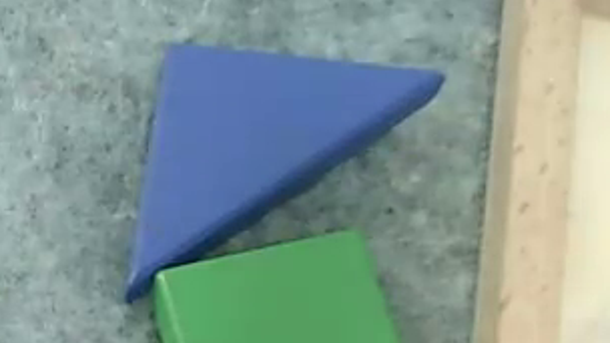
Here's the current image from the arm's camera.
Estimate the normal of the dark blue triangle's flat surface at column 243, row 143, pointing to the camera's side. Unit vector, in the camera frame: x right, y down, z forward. (0.20, -0.50, -0.84)
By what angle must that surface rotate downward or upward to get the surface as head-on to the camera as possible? turn it down by 32°
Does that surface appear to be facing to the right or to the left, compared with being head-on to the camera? right
